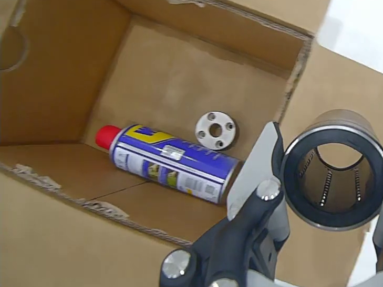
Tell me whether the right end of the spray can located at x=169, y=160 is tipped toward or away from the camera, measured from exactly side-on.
Toward the camera.
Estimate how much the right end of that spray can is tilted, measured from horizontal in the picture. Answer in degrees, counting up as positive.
-21
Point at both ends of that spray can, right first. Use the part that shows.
x=230, y=183 and x=97, y=132
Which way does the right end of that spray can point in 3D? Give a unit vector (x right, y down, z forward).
[0.85, 0.37, -0.37]
